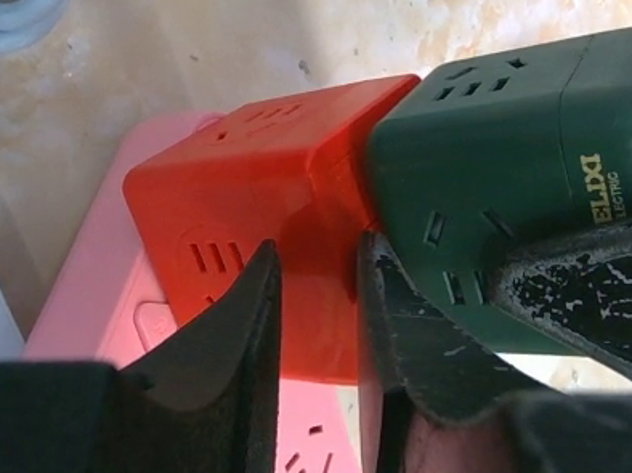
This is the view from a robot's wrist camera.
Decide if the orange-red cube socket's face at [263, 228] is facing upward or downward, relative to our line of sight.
Downward

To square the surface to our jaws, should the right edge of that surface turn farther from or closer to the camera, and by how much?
Turn it farther from the camera by 29°

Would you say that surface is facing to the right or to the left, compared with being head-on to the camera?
To the left

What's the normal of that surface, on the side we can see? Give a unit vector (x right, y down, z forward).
[-0.49, 0.39, -0.78]

